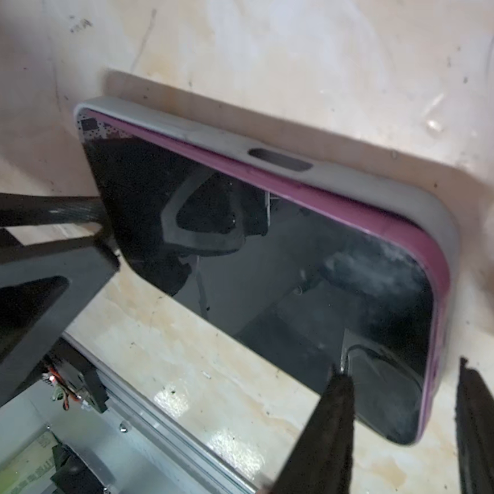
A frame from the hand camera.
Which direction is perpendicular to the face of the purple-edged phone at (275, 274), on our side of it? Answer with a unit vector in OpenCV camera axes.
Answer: x=-0.72, y=0.51, z=-0.47
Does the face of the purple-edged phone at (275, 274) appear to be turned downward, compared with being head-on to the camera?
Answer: Yes.
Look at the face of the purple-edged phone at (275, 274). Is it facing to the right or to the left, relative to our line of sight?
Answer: To the left.
